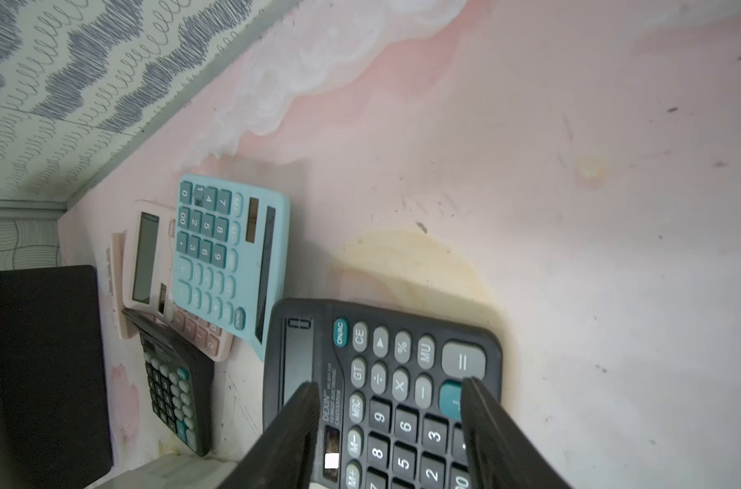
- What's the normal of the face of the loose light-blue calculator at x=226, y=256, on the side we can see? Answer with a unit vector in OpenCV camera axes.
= x=-0.47, y=0.07, z=-0.88
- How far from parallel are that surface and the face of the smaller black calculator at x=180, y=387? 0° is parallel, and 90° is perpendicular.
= 8 degrees.
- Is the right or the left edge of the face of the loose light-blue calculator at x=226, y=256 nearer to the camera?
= The right edge.
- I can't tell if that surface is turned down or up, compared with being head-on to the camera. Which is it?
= Down.
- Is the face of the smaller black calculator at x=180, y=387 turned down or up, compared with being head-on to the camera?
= Down.
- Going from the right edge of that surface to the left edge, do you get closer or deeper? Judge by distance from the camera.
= Deeper.
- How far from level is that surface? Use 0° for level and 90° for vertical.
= 8 degrees.
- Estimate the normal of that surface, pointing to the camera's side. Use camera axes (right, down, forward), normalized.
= x=-0.54, y=0.18, z=-0.82
